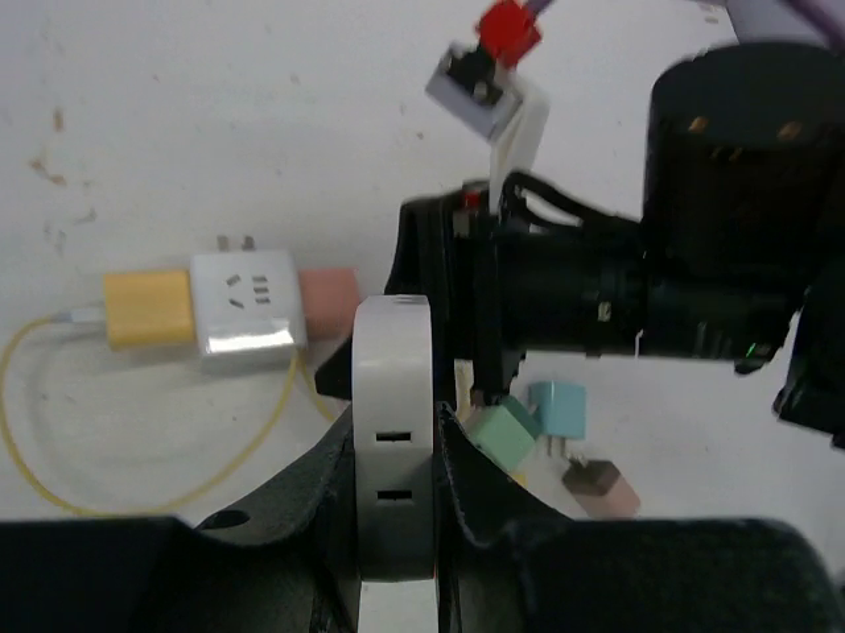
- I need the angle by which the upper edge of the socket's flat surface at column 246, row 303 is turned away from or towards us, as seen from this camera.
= away by 15°
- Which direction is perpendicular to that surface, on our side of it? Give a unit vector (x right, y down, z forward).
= (0.41, -0.24, -0.88)
